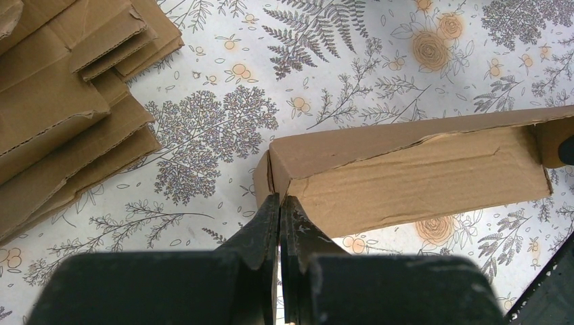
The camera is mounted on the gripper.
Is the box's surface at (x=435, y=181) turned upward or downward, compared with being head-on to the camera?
Down.
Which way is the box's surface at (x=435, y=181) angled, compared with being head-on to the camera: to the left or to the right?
Right.
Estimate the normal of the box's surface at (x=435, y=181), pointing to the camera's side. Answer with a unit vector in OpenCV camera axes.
[0.17, 0.10, -0.98]
